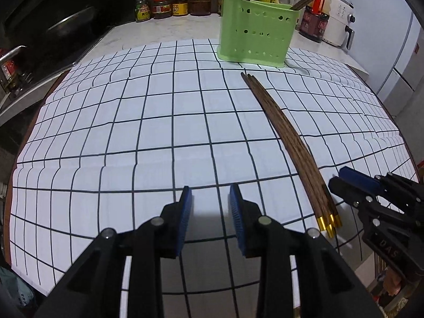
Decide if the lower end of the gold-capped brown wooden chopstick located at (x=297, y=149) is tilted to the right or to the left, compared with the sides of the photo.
to the right
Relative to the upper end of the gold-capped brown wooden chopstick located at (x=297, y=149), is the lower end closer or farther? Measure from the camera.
closer
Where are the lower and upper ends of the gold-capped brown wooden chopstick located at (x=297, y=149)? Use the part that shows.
(x=334, y=236) and (x=243, y=71)
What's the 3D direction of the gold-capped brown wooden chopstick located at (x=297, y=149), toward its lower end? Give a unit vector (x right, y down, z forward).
(0.26, 0.85, -0.46)
